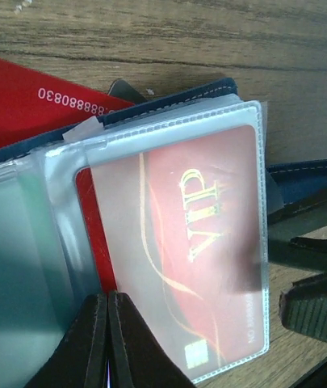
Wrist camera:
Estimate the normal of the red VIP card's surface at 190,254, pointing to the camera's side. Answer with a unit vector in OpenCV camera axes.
[0.46, 0.25, -0.85]
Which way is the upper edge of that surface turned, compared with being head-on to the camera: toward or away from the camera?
Toward.
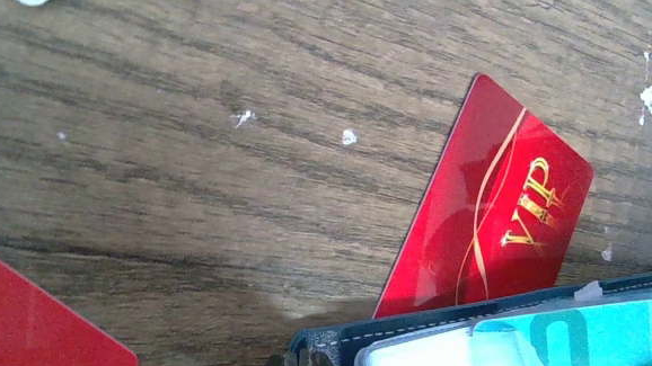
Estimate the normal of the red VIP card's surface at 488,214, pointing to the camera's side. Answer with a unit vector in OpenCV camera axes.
[0.44, -0.07, -0.89]
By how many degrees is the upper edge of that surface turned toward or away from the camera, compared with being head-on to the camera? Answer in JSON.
{"direction": "none", "degrees": 0}
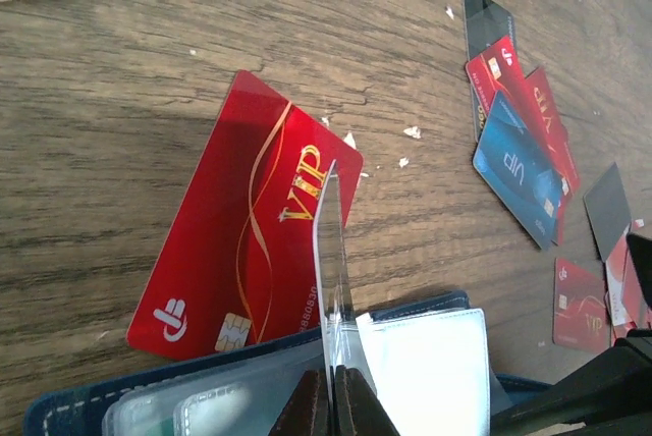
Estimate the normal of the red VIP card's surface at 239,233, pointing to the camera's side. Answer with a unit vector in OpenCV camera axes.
[0.60, -0.14, -0.78]
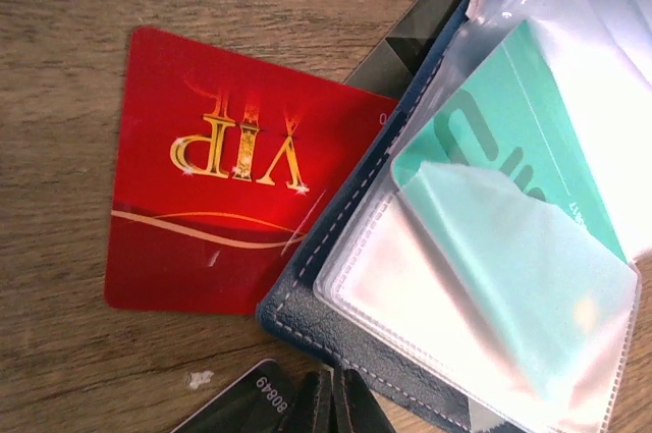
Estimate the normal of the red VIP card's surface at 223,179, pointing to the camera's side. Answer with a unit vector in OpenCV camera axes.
[0.36, 0.08, -0.93]
